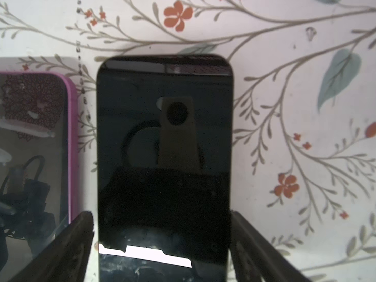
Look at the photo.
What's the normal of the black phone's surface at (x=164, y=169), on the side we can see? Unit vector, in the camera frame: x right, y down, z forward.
x=0.06, y=0.15, z=-0.99

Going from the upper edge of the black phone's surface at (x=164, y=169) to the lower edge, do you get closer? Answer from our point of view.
No.

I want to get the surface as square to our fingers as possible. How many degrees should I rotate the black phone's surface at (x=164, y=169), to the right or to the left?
Turn it 7 degrees right.

